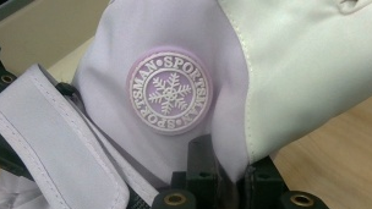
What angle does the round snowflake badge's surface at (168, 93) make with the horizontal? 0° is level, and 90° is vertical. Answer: 50°
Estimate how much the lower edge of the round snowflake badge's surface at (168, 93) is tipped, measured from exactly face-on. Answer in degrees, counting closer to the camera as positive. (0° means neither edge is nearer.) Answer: -6
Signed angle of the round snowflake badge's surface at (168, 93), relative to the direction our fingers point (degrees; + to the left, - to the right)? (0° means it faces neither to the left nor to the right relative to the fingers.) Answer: -4
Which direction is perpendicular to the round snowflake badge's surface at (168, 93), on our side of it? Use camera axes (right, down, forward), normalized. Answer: (0.04, 0.14, -0.99)
